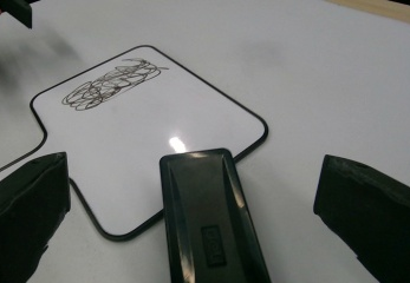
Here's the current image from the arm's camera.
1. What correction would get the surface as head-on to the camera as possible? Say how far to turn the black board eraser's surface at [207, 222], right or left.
Turn it 1° left
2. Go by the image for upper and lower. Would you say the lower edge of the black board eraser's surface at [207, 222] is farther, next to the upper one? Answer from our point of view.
No
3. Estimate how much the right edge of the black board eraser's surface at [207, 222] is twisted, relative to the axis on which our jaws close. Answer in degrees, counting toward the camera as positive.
7
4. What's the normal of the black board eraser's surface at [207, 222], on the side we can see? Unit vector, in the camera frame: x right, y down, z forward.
x=0.00, y=-0.61, z=-0.79
